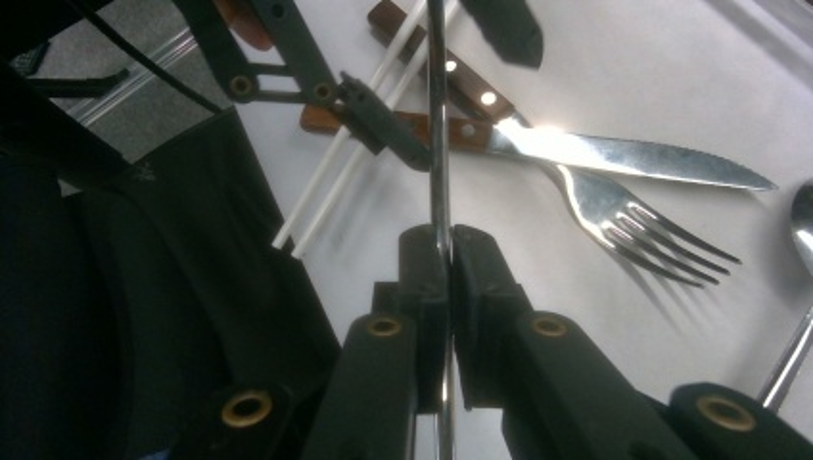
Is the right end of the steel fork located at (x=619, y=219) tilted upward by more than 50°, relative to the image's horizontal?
no
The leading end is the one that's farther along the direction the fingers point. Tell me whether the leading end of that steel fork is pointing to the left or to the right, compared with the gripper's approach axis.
left
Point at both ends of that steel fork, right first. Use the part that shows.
(x=710, y=289) and (x=541, y=159)
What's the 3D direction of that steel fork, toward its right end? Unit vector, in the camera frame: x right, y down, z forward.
[0.67, 0.66, -0.34]
